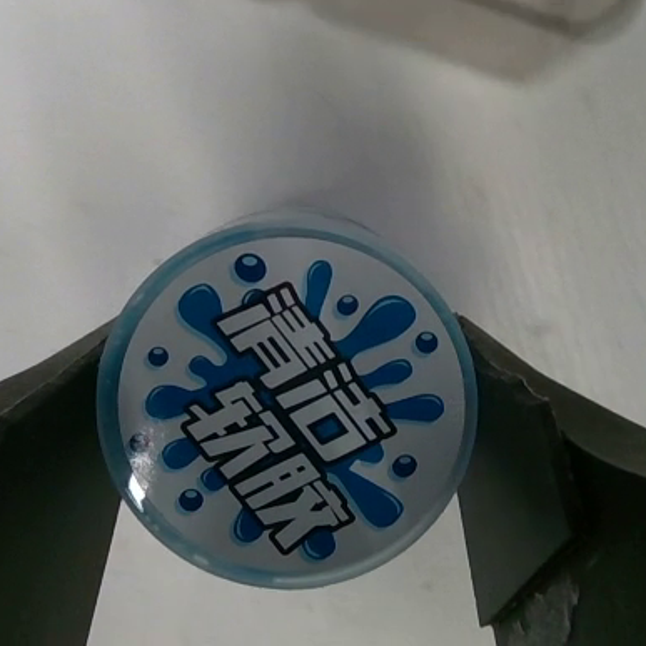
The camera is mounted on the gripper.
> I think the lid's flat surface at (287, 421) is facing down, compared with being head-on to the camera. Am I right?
Yes.
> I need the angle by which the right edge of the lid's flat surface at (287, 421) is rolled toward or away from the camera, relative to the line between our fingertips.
Away by 4°.
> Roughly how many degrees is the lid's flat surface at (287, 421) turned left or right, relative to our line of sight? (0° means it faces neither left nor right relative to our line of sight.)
Right by 1°.
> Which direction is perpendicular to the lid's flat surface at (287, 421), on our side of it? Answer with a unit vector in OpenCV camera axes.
[0.07, 0.13, -0.99]
